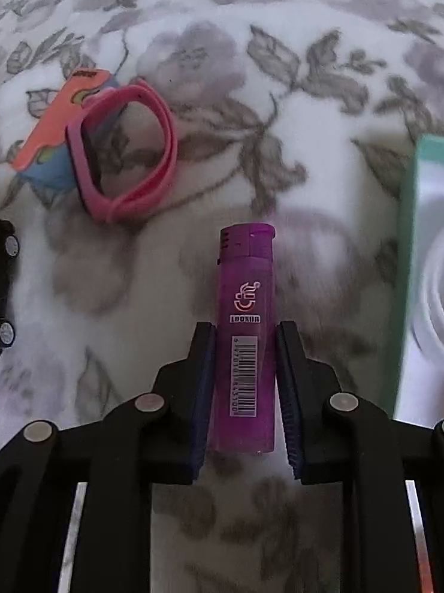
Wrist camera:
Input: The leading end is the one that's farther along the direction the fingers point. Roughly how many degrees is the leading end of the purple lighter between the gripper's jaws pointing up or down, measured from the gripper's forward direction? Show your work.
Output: Ends: upper (246,223); lower (243,452)
Axis, lower to upper (right, down, forward): x=0.03, y=-0.98, z=0.20
Fingers: x=0.05, y=-0.41, z=0.91
Result: Up by 54°.
